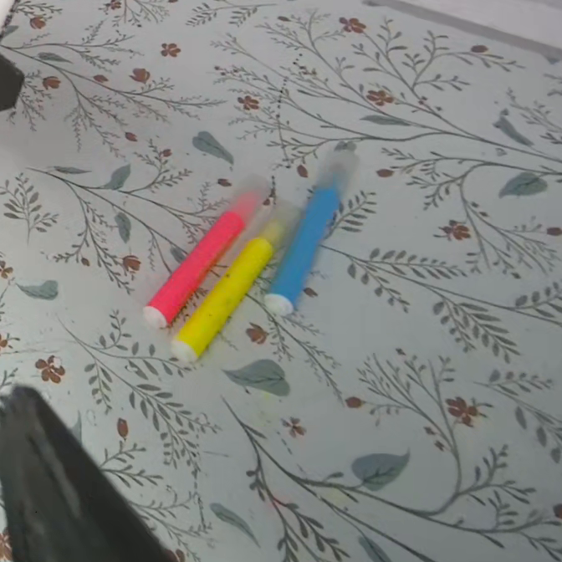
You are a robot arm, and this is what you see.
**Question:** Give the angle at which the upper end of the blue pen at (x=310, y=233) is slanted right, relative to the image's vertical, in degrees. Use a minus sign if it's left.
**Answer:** 23

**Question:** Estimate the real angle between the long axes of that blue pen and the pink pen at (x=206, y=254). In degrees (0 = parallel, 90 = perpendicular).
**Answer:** 8°

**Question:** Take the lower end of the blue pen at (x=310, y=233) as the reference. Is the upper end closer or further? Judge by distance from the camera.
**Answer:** further

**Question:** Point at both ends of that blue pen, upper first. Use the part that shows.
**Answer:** (x=346, y=149) and (x=275, y=315)

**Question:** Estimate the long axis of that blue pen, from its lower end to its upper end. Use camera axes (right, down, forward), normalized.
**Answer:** (0.34, -0.75, 0.57)

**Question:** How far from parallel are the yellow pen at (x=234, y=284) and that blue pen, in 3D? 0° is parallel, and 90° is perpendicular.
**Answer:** 8°

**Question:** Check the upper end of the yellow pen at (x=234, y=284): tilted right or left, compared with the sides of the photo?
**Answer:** right

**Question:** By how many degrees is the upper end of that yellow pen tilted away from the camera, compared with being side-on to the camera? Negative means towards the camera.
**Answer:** 33

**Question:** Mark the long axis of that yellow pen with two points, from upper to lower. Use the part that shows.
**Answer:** (x=294, y=206) and (x=177, y=359)

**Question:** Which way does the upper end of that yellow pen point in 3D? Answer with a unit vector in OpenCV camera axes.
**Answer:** (0.46, -0.68, 0.57)

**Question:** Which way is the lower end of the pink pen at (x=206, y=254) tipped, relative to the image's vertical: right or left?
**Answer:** left

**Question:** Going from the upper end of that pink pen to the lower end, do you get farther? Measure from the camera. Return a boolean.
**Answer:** false

